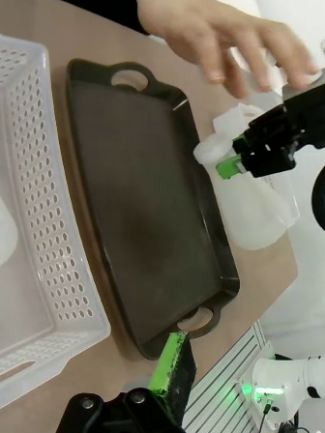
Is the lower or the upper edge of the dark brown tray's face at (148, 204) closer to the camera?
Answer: The lower edge.
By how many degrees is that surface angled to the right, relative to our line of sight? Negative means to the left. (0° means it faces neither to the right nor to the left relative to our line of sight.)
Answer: 49
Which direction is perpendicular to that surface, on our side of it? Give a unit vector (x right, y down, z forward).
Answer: [0.75, -0.26, -0.61]
